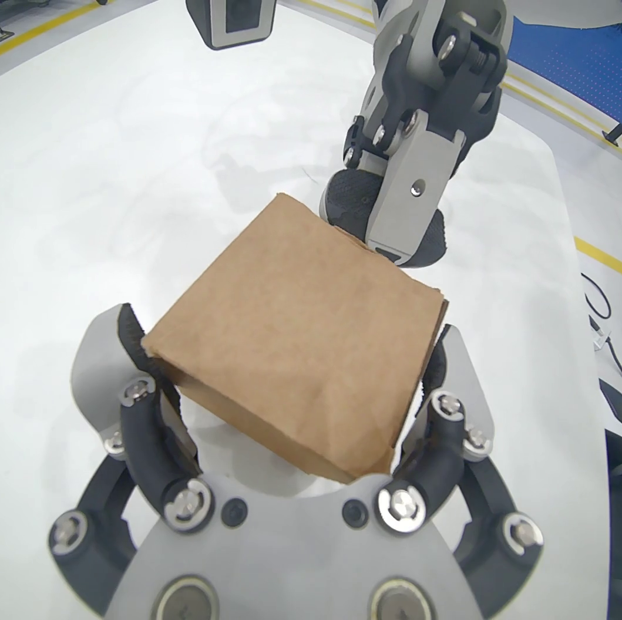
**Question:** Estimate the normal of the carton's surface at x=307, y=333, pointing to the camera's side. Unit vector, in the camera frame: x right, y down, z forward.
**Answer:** [0.29, -0.47, -0.83]

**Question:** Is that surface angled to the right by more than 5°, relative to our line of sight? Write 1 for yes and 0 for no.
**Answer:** 1

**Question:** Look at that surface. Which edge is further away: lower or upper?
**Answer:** The upper edge

